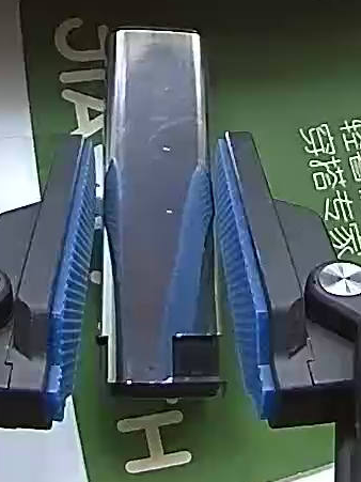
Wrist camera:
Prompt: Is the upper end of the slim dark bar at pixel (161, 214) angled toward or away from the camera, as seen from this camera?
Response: away from the camera

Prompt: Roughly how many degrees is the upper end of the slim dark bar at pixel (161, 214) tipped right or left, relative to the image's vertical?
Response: left by 1°

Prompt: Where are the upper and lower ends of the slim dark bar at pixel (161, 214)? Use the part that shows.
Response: (158, 27) and (163, 399)

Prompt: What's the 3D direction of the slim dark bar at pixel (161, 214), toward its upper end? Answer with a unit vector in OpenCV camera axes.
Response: x=-0.02, y=-0.98, z=0.21

